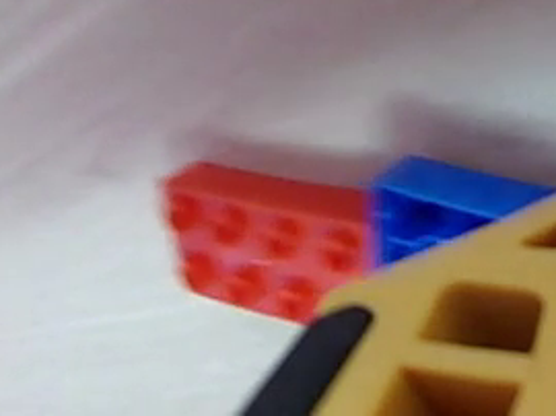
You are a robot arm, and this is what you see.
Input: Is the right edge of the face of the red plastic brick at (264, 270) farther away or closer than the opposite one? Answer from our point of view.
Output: Closer.
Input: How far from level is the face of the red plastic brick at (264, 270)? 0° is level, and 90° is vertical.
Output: 1 degree.
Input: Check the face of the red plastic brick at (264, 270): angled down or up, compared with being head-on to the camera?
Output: Down.
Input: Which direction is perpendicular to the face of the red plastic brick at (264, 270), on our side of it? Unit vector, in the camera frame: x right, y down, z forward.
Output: (-0.52, 0.37, -0.77)
